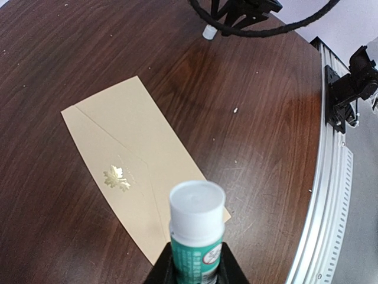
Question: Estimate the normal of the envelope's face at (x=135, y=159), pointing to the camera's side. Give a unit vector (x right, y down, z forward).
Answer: [0.28, -0.30, -0.91]

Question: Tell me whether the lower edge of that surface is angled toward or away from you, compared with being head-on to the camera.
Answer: Toward

